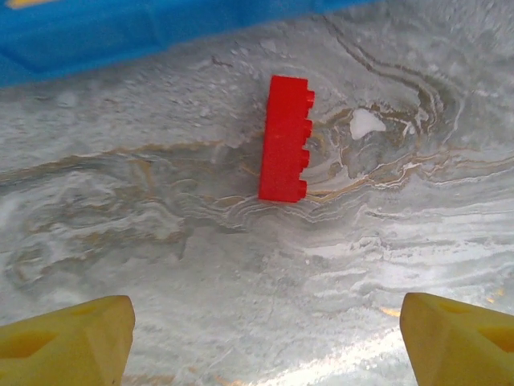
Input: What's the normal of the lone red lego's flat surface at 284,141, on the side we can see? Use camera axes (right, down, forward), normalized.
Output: [-0.01, -0.10, -0.99]
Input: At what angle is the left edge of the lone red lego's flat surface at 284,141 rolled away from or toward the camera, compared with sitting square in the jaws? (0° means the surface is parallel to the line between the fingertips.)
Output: Toward the camera by 1°.
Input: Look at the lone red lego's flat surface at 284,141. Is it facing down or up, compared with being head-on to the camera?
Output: Up.
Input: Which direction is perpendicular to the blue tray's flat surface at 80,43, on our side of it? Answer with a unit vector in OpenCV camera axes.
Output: [0.27, 0.96, -0.08]
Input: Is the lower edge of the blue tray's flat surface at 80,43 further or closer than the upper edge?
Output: Further.
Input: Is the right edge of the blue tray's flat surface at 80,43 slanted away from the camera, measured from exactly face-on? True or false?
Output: True.
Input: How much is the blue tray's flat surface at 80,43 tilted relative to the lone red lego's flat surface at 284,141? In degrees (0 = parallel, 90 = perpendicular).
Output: 89°.
